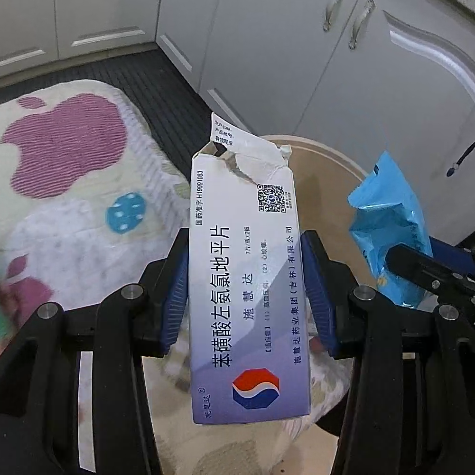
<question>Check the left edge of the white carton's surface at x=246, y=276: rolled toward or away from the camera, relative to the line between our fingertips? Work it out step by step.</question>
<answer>Normal (right, down, forward): x=0.22, y=-0.24, z=-0.95
Line between the fingertips: x=1.00, y=0.01, z=-0.02
Result: toward the camera</answer>
